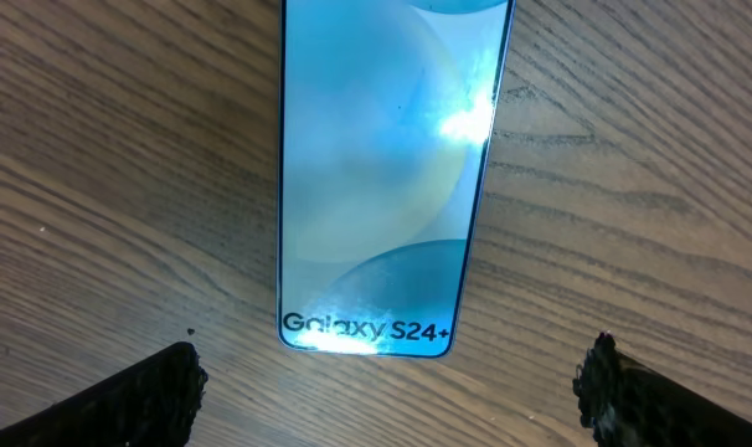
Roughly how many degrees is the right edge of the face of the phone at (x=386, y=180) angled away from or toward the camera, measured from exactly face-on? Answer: 1 deg toward the camera
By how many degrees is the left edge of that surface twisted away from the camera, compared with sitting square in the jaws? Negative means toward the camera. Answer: -1
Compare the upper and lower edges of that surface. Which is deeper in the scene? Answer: The lower edge
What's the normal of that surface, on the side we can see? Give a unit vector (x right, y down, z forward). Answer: x=-0.03, y=0.34, z=-0.94
